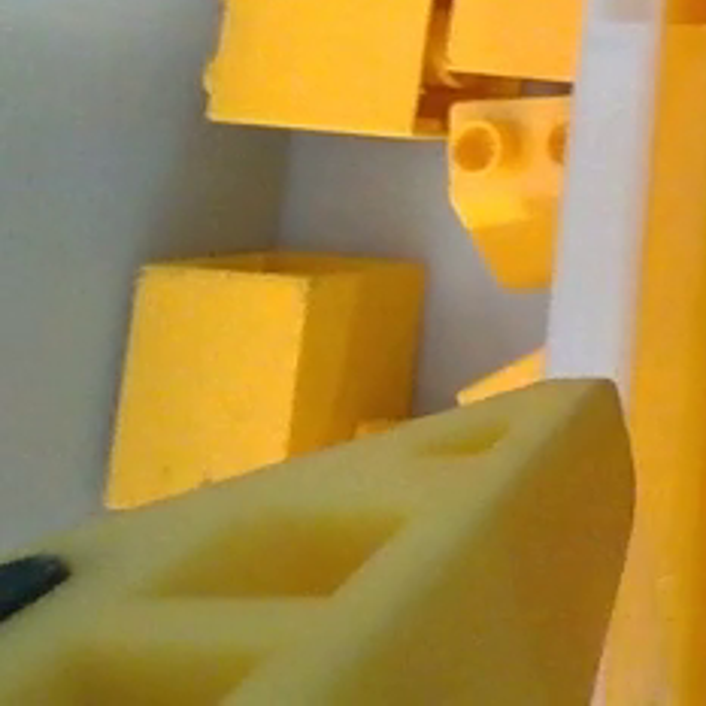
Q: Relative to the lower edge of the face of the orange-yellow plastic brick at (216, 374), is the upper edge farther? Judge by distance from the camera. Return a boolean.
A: False
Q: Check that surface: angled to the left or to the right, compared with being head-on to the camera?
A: To the left
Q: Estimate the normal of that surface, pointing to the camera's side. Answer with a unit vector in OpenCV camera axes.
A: (-0.59, 0.12, -0.80)
